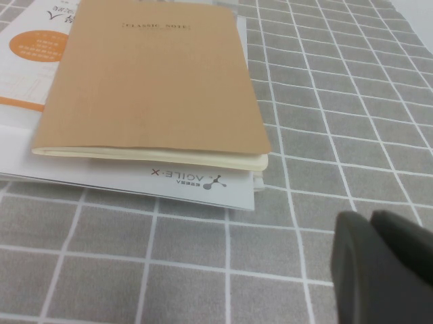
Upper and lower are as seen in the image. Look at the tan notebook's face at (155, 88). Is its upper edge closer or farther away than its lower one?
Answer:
farther away
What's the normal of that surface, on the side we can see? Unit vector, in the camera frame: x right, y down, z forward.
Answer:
[0.13, -0.72, -0.69]
